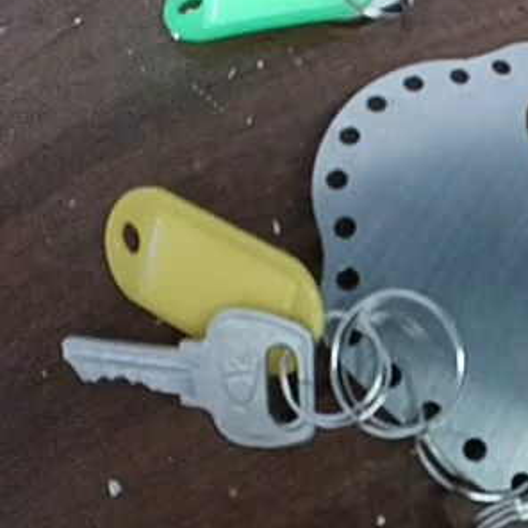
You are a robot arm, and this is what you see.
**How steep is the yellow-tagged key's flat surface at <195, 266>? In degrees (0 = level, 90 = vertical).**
29°

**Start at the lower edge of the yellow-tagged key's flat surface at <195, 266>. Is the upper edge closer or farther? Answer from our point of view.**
closer

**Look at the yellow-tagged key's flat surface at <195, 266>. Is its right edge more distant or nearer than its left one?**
nearer

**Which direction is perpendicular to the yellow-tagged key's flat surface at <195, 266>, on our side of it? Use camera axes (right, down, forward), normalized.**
x=-0.48, y=0.13, z=-0.87

